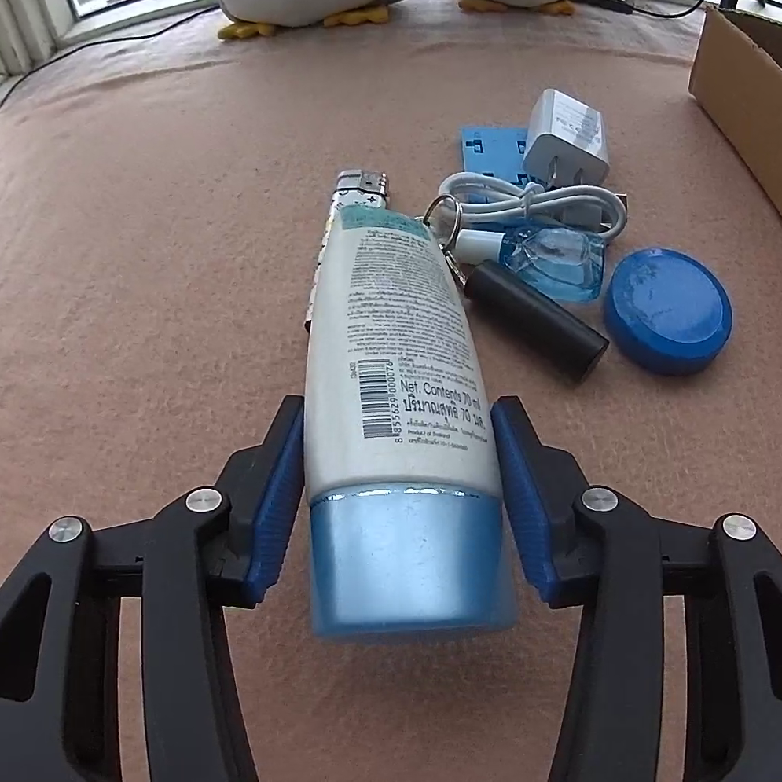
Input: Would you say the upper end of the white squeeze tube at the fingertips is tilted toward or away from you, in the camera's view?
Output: Away
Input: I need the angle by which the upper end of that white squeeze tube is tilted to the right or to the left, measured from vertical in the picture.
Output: Left by 6°
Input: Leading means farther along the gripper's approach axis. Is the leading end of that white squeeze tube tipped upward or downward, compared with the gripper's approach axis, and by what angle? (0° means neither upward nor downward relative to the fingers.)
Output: Up by 30°
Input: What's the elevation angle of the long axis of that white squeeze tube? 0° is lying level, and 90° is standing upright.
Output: 5°
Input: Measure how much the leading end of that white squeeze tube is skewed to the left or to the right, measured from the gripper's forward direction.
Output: Left by 6°
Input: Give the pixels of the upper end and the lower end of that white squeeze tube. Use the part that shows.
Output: [368, 170] and [417, 641]
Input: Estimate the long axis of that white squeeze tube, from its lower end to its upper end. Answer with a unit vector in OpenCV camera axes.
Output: (-0.09, -0.84, 0.53)
